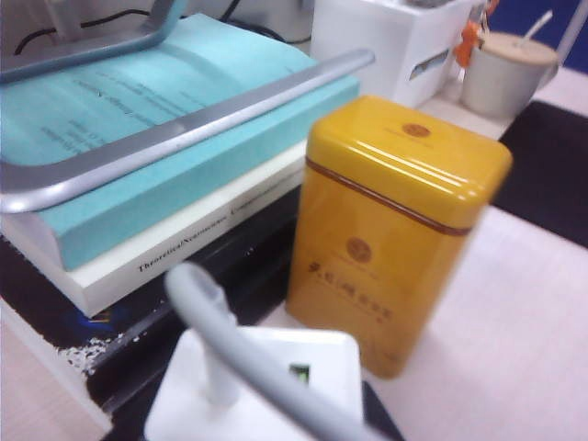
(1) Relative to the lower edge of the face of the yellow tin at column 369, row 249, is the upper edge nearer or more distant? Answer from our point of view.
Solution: nearer
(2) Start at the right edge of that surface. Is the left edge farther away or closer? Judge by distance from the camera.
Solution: farther away
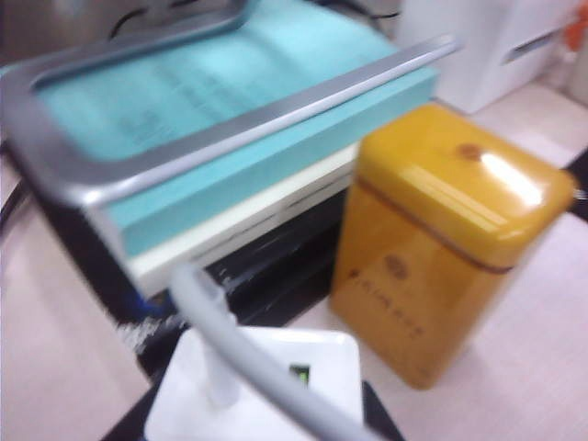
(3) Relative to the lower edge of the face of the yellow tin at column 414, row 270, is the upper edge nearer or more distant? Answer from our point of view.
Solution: nearer
